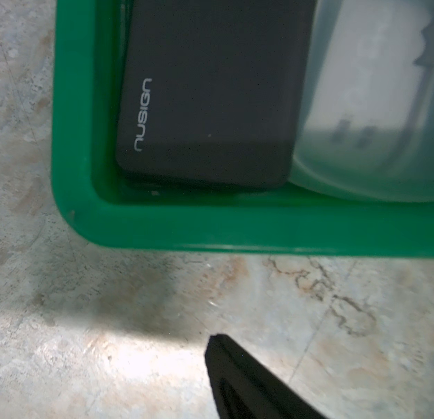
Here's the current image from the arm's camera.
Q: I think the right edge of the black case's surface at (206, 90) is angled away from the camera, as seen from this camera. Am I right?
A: Yep.
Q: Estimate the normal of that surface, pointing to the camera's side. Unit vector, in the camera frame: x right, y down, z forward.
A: [0.33, -0.02, -0.94]
